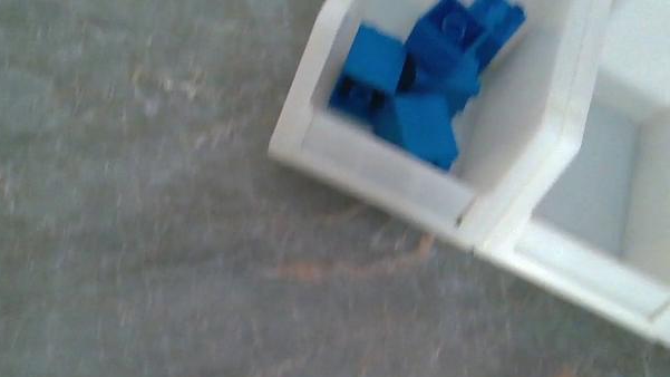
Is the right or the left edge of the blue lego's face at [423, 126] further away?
The right edge.

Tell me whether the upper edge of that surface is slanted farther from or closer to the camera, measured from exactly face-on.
Farther from the camera.

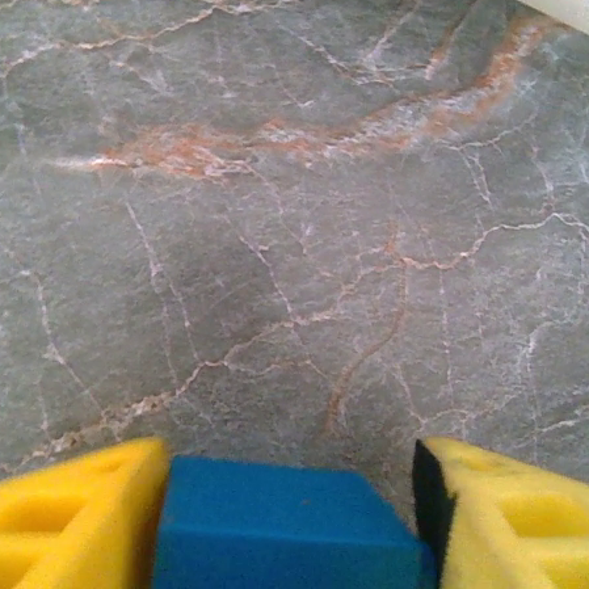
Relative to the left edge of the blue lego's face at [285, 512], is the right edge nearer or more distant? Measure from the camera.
More distant.

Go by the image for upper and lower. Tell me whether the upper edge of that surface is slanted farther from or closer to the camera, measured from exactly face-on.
Farther from the camera.

